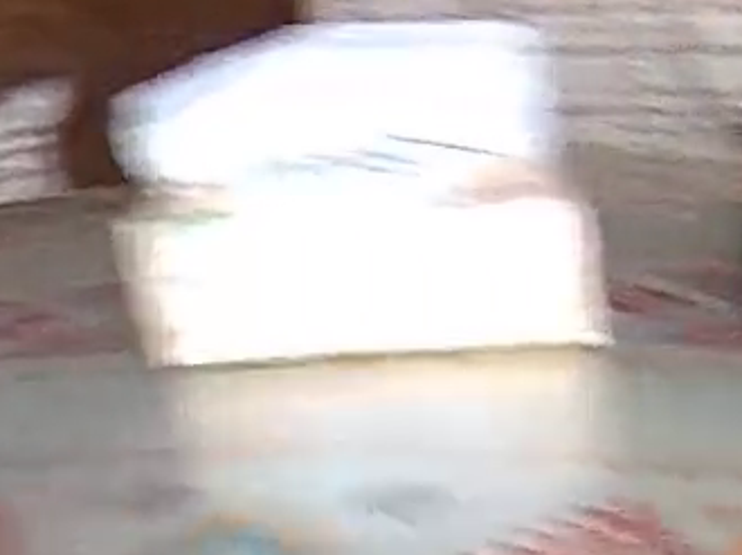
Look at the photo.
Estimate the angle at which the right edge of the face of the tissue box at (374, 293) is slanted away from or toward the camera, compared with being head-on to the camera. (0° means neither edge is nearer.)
toward by 3°
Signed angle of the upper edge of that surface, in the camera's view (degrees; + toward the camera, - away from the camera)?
17
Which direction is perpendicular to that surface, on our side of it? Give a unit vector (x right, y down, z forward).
x=-0.05, y=0.28, z=-0.96
